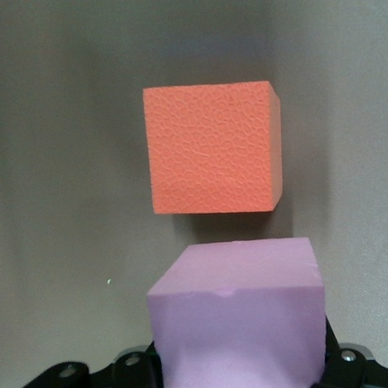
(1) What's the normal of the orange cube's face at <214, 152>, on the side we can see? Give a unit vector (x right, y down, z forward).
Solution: (-0.34, 0.12, -0.93)
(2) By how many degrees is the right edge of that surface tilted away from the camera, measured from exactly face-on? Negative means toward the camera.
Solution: -16
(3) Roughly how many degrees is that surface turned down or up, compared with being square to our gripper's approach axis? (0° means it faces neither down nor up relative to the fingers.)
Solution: Down by 2 deg.
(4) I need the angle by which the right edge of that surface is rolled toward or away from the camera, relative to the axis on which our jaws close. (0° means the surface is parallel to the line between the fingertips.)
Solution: Toward the camera by 7 deg.
